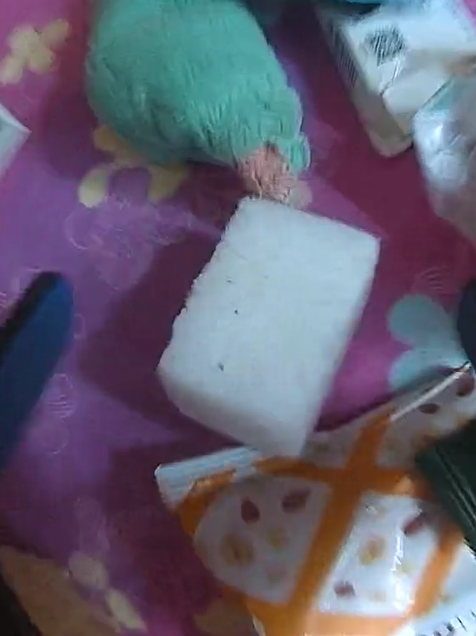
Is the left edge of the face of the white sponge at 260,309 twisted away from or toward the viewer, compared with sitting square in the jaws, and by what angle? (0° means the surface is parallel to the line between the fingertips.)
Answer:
Away by 18 deg.
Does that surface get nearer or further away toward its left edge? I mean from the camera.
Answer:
Further away.
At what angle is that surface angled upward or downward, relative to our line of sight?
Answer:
Up by 24 deg.
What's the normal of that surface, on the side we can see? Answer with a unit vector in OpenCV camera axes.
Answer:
x=-0.34, y=-0.38, z=-0.86
